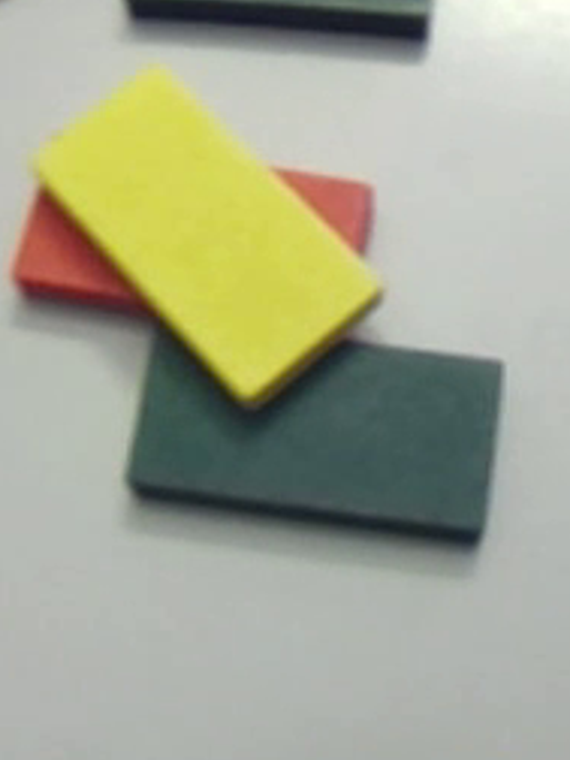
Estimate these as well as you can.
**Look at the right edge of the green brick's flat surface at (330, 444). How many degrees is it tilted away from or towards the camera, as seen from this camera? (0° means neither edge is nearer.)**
0°

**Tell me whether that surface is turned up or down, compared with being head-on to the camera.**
up

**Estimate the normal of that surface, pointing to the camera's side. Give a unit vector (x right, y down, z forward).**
x=-0.04, y=-0.31, z=-0.95

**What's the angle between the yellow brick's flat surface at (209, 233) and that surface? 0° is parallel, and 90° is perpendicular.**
1°

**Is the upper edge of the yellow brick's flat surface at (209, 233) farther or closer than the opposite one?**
farther

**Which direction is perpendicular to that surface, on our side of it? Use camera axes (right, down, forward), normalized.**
x=-0.04, y=-0.32, z=-0.95

